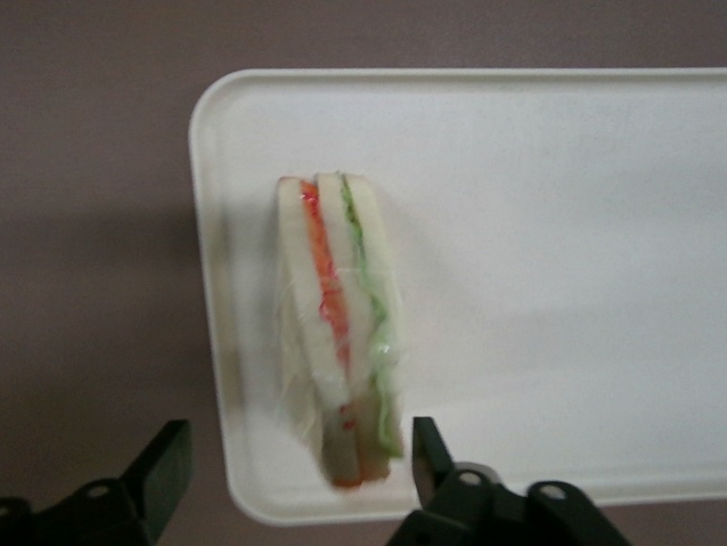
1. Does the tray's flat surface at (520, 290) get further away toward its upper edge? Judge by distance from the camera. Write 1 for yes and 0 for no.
0
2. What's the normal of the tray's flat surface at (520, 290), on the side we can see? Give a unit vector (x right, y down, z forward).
(0.06, 0.22, -0.97)
